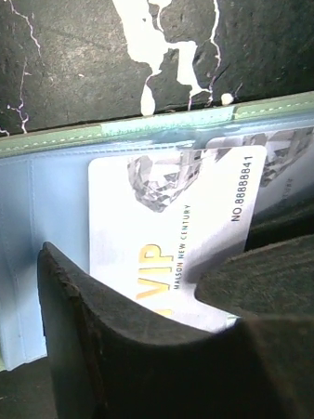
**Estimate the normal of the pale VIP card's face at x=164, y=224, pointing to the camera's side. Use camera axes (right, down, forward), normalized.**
(0.29, 0.48, -0.83)

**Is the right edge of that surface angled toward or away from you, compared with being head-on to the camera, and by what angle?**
Away by 21 degrees

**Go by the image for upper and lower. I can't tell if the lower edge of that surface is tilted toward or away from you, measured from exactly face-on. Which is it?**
Away

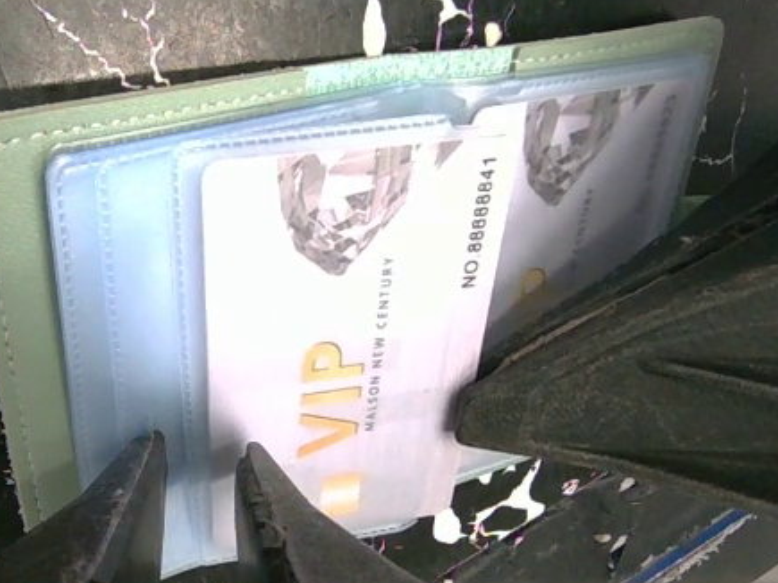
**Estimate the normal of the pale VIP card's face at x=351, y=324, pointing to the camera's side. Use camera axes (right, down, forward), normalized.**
(0.42, 0.38, -0.82)

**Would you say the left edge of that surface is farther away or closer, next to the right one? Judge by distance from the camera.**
Closer

